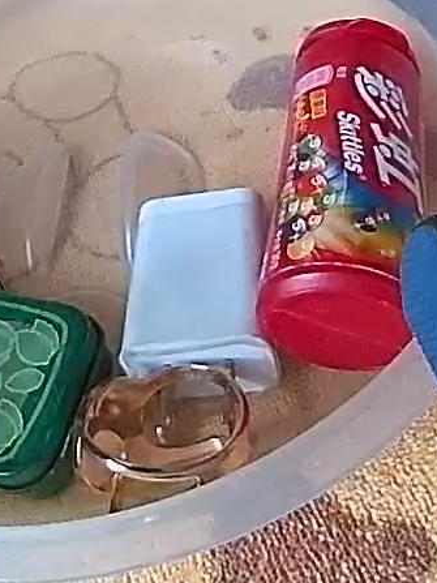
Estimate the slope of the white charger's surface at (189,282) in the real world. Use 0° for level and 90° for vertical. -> 2°.
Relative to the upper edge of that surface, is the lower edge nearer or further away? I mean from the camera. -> Nearer.
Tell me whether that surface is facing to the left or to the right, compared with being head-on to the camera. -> To the left.
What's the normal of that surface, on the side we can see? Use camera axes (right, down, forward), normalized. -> [-0.18, -0.60, -0.78]
